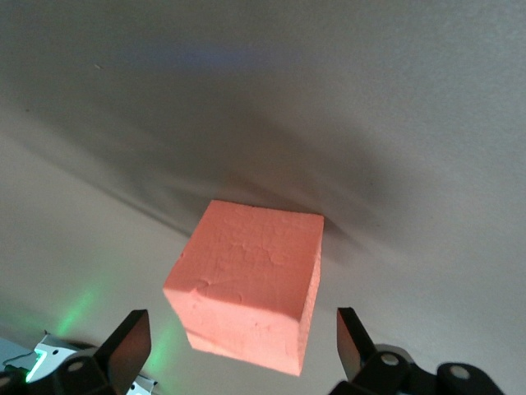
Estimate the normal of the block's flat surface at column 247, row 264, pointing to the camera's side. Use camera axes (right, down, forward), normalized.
[-0.06, -0.77, -0.64]
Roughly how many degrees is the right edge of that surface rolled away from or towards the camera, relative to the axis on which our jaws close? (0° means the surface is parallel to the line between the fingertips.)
3 deg towards the camera.
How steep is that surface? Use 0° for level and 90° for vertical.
89 deg.
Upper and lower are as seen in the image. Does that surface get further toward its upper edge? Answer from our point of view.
Yes.
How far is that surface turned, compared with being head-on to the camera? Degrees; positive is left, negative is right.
7
